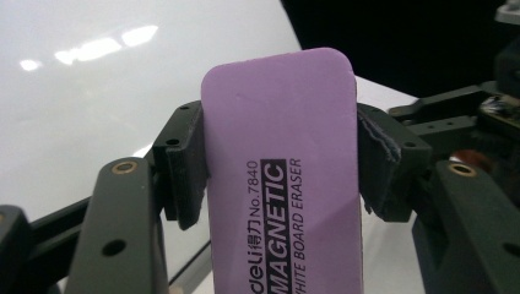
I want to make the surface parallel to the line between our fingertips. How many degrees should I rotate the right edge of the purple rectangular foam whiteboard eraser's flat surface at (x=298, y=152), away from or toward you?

Turn it 16 degrees away from me

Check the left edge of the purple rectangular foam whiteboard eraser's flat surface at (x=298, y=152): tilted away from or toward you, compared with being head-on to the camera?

Away

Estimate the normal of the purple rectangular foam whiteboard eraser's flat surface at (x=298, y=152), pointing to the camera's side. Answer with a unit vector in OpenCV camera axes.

x=-0.28, y=0.09, z=-0.96

